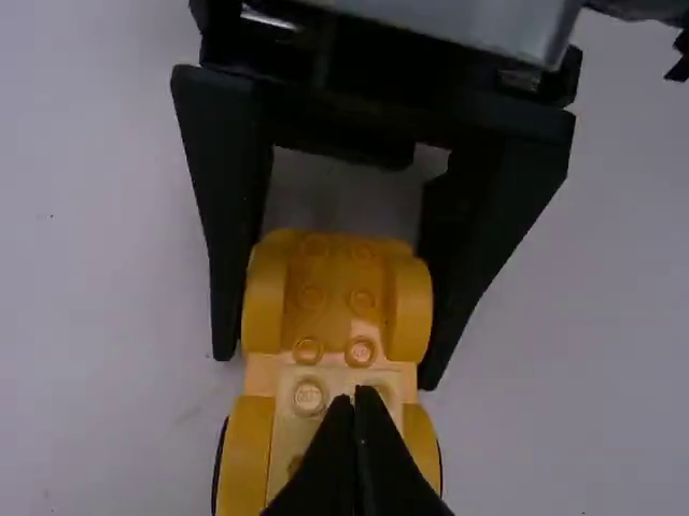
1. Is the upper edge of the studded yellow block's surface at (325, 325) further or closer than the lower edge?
further
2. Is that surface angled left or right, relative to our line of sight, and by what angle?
4 deg right
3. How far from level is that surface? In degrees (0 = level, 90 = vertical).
2 deg
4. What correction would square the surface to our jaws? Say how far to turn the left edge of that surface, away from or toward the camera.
turn it 8 deg away from the camera
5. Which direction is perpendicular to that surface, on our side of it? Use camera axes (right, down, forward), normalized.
[0.11, -0.36, -0.92]
